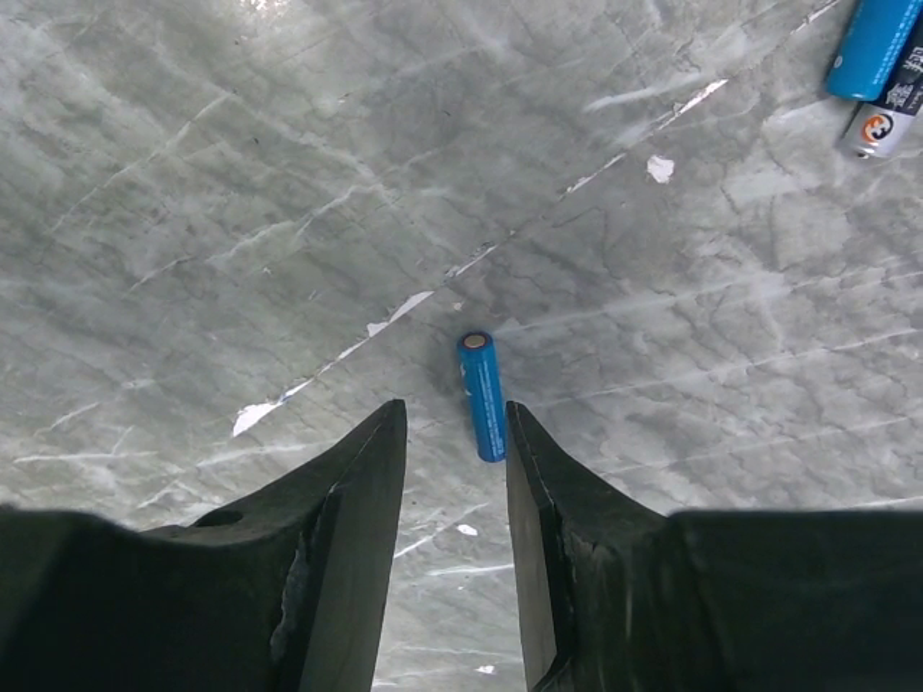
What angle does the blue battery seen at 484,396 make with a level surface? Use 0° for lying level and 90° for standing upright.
1°
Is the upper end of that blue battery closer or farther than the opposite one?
closer
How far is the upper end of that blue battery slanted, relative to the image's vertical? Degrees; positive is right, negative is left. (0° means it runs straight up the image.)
-10
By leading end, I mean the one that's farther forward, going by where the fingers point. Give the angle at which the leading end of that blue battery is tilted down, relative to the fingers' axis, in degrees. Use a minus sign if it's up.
-74
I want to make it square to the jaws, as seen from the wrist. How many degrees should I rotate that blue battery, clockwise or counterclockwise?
turn it clockwise by 8°
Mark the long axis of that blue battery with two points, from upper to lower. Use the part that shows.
473,332 and 495,461
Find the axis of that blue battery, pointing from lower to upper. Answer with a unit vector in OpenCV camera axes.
[-0.15, -0.82, -0.55]
